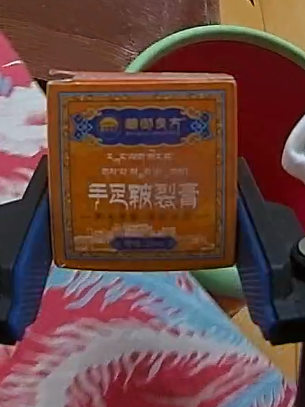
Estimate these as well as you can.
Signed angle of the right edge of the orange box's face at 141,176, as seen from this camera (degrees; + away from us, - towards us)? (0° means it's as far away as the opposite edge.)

0

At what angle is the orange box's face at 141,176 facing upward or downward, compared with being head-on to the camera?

down by 8 degrees

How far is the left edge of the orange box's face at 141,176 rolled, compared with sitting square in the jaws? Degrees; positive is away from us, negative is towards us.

0

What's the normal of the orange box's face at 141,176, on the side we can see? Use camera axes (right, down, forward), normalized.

x=0.02, y=0.20, z=-0.98

